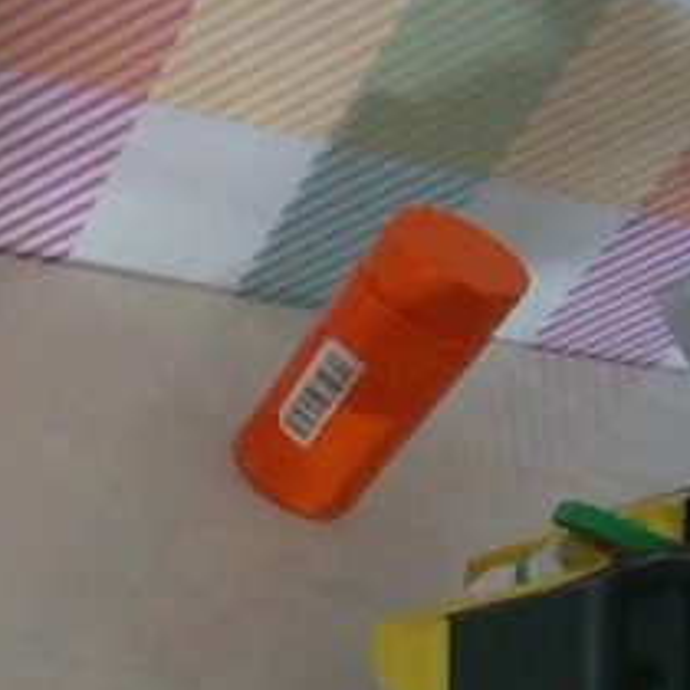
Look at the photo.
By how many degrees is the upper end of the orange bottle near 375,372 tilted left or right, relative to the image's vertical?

right by 38 degrees

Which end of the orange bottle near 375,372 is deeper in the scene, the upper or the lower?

the lower end

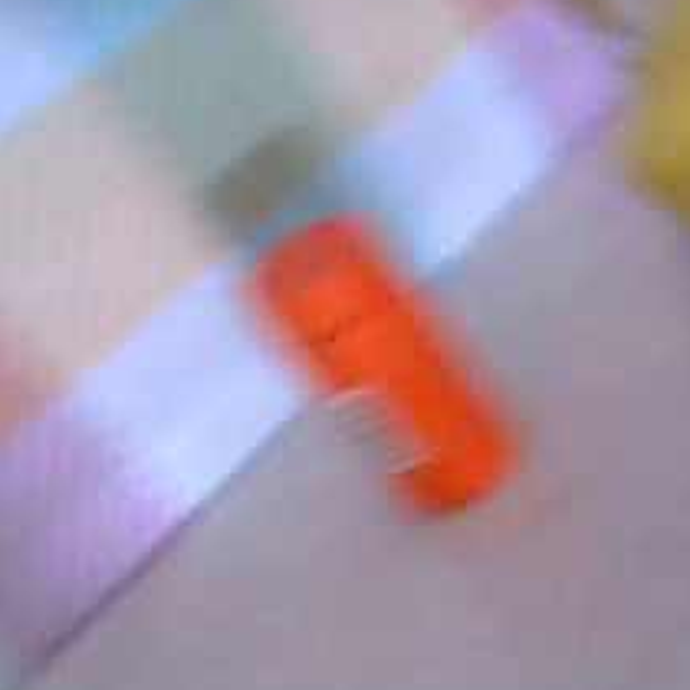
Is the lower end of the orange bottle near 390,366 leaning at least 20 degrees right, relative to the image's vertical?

yes

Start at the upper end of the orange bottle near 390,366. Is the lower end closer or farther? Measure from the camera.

farther

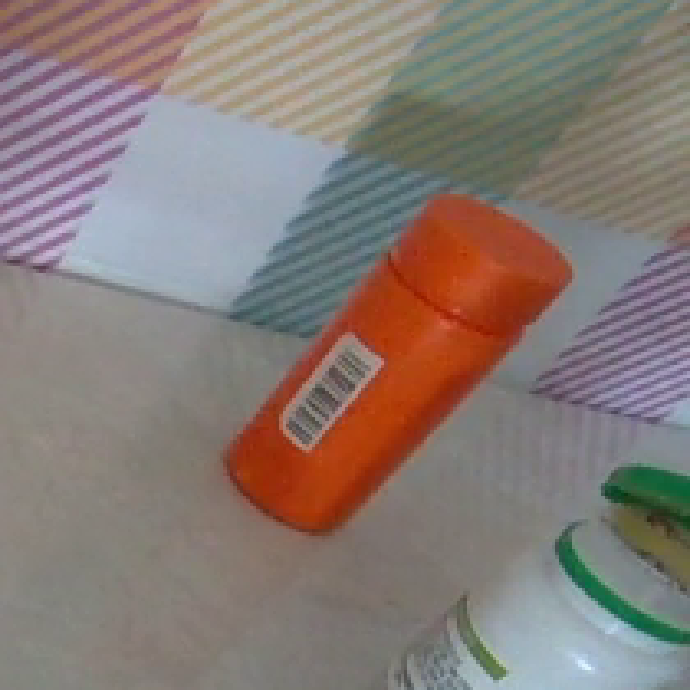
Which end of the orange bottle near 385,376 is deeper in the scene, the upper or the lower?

the lower end

